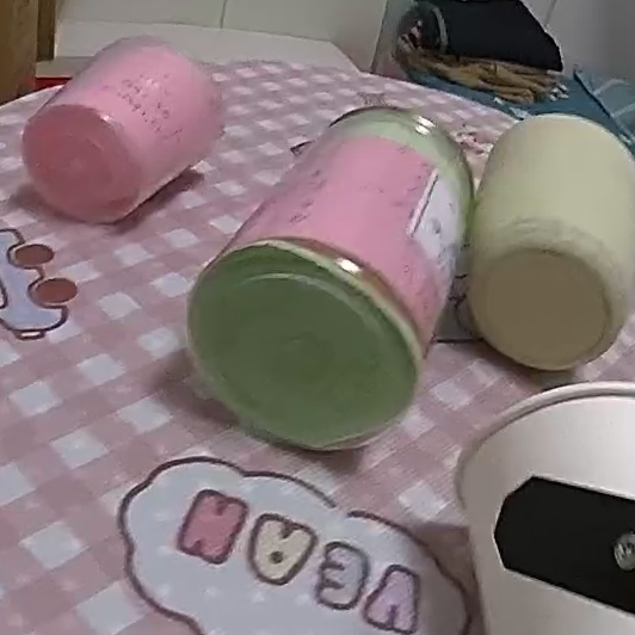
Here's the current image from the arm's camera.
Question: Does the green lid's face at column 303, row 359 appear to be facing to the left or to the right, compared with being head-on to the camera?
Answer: Left.

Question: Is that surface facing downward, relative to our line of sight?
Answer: Yes.

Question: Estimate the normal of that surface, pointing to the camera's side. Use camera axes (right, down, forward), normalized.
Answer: x=-0.26, y=0.49, z=-0.83

